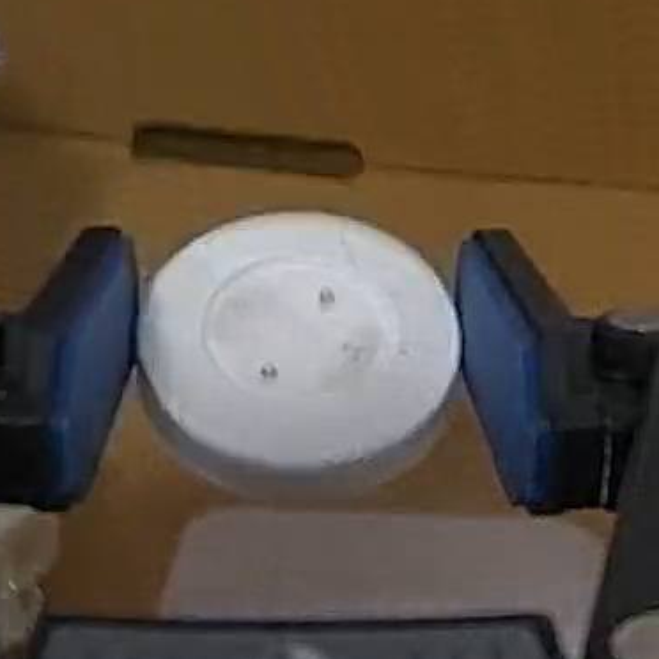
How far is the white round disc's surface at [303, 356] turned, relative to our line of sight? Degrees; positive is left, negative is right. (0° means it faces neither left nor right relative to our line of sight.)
2
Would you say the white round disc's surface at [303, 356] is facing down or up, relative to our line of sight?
Up
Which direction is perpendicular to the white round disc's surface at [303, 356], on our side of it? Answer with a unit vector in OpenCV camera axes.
x=-0.02, y=-0.38, z=-0.93
